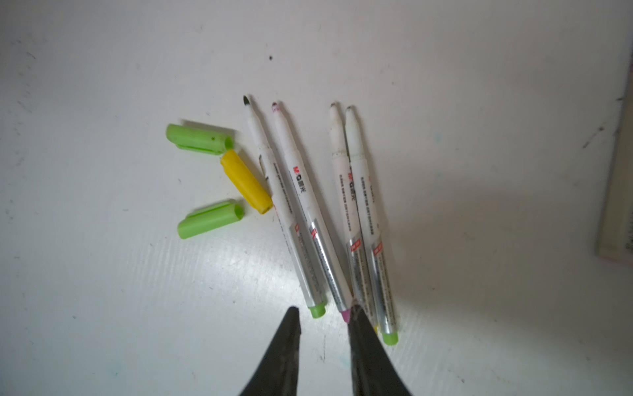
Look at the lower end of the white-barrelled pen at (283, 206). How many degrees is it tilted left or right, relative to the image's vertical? 19° right
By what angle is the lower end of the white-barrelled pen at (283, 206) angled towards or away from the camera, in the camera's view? 5° towards the camera
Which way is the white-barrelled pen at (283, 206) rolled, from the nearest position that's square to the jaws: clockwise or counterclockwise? counterclockwise
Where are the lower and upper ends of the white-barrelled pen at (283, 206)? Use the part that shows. (321, 316) and (245, 95)
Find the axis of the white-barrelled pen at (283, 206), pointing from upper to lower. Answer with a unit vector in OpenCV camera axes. (0.35, 0.93, -0.05)
